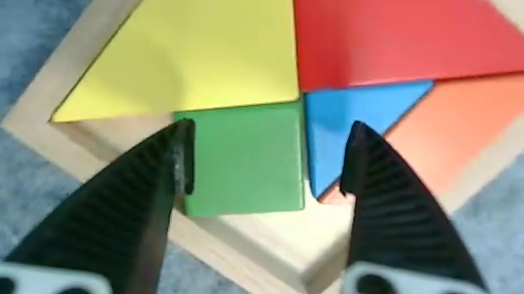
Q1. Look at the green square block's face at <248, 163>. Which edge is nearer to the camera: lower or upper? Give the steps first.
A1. Normal (right, down, forward): x=0.00, y=0.46, z=-0.89
Result: the upper edge

